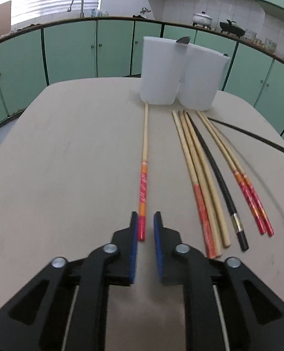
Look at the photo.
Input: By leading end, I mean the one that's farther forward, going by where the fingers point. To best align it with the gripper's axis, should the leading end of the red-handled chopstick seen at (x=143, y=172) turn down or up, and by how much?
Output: Turn it 35 deg down
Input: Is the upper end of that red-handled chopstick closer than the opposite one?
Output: No
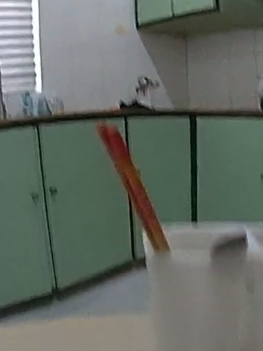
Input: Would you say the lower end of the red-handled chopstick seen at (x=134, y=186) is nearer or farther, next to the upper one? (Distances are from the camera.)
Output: Farther
